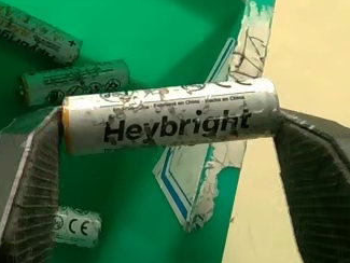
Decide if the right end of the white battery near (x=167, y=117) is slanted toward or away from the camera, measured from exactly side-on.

Away.

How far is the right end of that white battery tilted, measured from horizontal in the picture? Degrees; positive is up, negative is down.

4

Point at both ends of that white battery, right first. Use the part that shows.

(x=279, y=108) and (x=62, y=125)

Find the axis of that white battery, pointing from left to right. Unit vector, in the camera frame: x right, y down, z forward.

[0.98, -0.08, 0.16]

